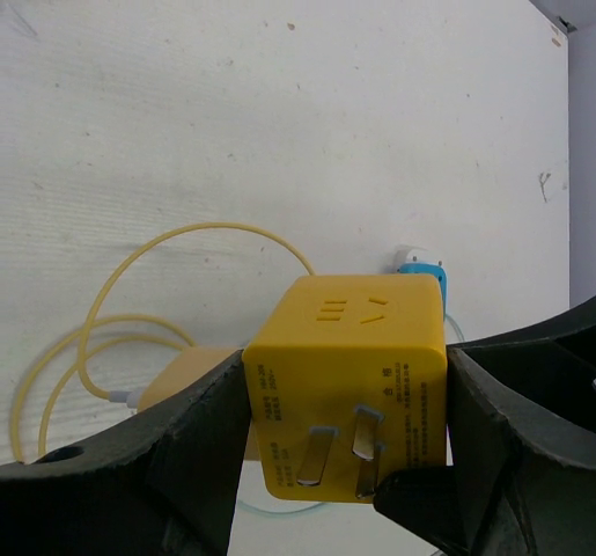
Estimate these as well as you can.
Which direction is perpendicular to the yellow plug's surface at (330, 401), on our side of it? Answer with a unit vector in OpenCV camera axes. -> [-0.25, 0.28, -0.93]
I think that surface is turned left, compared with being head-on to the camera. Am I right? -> Yes.
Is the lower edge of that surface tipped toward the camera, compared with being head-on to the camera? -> No.
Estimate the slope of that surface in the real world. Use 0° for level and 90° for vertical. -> 52 degrees.
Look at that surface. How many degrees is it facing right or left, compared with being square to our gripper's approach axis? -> Left by 7 degrees.
